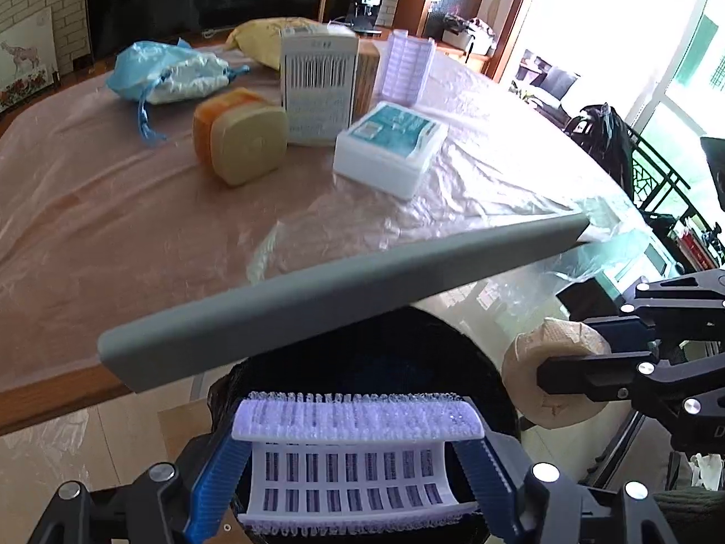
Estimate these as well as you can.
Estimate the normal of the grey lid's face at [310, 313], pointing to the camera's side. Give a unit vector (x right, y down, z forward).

[0.45, 0.71, -0.54]

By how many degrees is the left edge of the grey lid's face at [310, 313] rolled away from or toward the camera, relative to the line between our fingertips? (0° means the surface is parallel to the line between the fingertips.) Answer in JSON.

{"direction": "toward", "degrees": 25}

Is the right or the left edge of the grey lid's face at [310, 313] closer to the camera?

Left.

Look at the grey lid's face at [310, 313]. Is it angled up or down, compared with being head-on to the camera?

Down.

